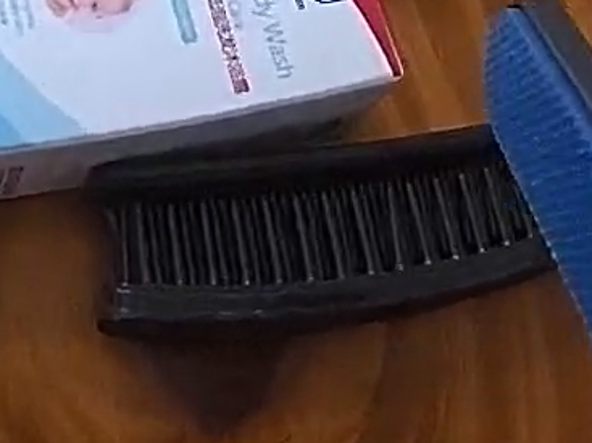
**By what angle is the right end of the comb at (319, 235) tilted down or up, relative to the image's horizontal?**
Up by 9°

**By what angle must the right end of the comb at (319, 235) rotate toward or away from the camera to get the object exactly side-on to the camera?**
Turn it toward the camera by 23°

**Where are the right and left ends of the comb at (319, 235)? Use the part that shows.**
(541, 192) and (94, 261)

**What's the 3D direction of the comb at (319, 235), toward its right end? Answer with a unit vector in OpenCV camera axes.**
(0.93, -0.12, 0.36)

